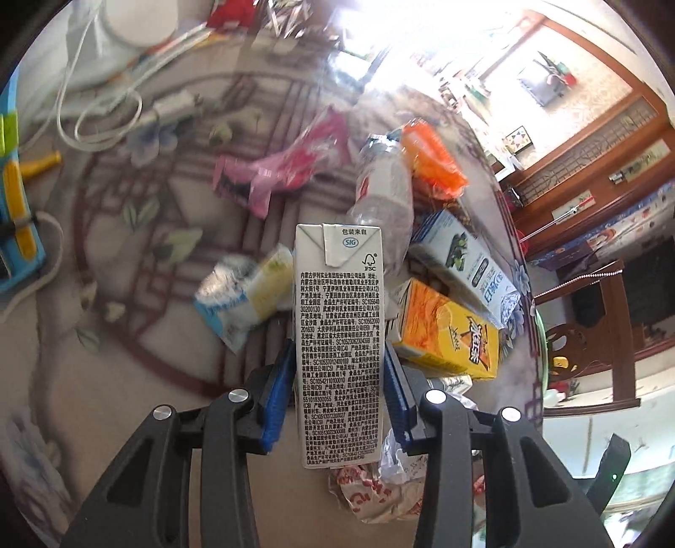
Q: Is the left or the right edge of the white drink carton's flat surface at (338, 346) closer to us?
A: Left
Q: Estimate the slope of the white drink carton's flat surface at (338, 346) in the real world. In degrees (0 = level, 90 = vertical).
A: 20°
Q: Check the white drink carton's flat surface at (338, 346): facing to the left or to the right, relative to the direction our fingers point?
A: Right
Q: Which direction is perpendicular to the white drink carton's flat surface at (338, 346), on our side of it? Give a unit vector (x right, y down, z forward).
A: (0.17, -0.15, -0.97)
